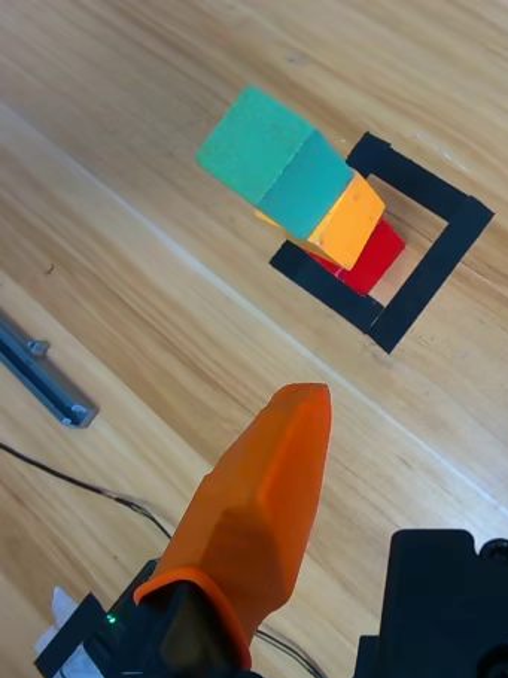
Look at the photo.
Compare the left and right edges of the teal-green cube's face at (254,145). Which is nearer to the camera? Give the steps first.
Normal (right, down, forward): [-0.53, -0.19, -0.82]
Result: Right

